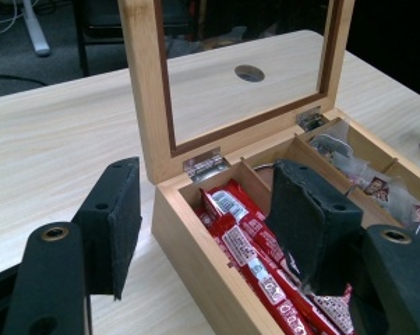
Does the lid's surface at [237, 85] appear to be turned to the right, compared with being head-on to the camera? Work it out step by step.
Normal (right, down, forward): (0.62, 0.37, -0.69)
Result: Yes
